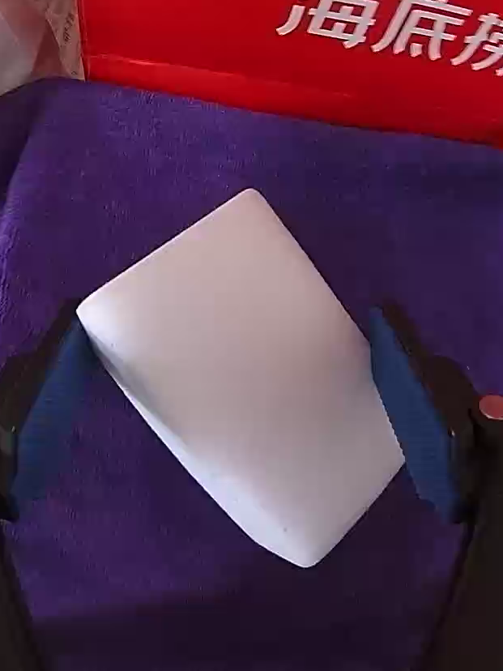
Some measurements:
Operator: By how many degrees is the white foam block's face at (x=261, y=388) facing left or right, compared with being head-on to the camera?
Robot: Right by 13°.
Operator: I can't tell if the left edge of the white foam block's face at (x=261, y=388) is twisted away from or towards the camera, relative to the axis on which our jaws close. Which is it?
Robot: Towards the camera.
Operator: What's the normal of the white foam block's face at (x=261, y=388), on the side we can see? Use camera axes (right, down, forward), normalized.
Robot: x=0.20, y=-0.02, z=-0.98
